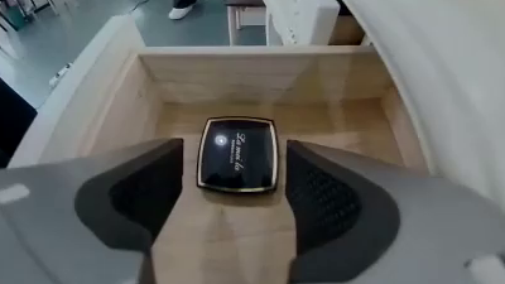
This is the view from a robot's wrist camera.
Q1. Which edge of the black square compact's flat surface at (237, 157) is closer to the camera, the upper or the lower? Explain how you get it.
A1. Normal (right, down, forward): (0.04, -0.21, -0.98)
Result: lower

